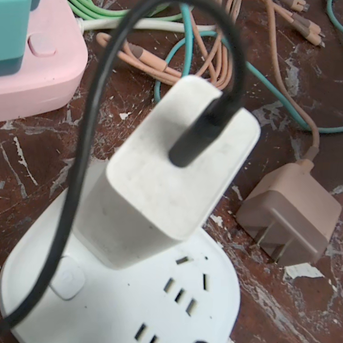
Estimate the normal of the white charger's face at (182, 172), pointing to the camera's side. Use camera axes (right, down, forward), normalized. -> (0.46, -0.39, -0.80)
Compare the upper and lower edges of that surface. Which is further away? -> Upper
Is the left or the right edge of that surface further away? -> Right
